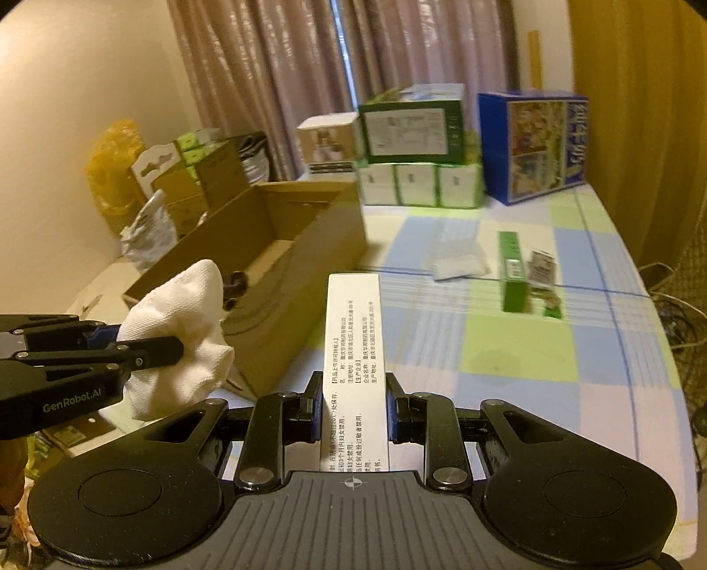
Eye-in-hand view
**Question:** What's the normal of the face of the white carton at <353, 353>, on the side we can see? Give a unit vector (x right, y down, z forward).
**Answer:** x=-0.04, y=-0.66, z=-0.75

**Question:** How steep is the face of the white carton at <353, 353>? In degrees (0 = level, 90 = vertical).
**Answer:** 13 deg

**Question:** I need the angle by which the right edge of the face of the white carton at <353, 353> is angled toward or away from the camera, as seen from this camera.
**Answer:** 3 deg toward the camera

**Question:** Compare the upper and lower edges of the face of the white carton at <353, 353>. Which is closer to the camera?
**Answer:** the lower edge

